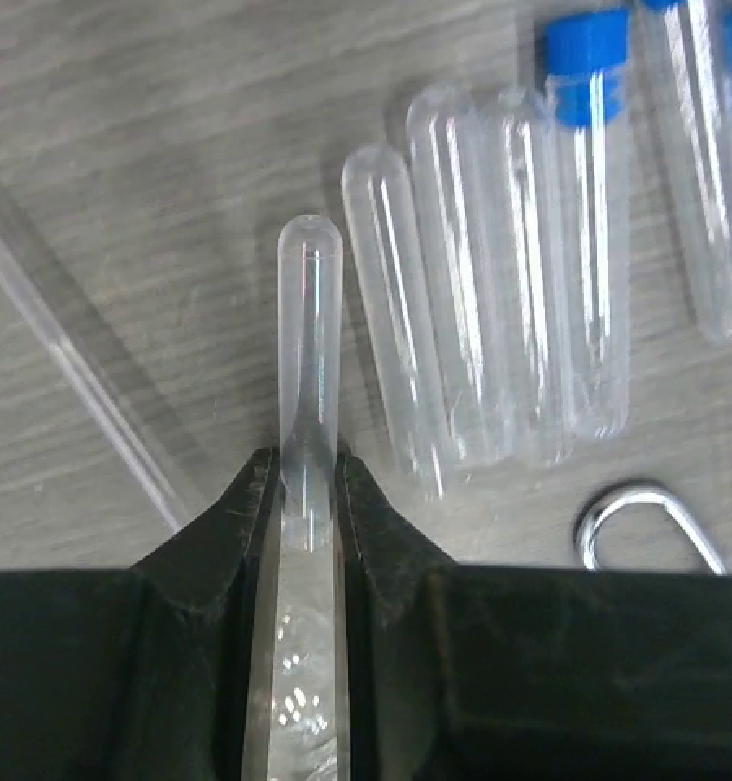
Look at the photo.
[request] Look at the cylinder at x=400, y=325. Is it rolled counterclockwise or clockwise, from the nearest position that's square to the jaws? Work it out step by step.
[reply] Ends: upper x=370, y=145; lower x=428, y=498
Axis, lower to upper (right, down, forward): (-0.17, -0.86, -0.49)
Fingers: (-0.05, -0.77, 0.64)
Result: counterclockwise
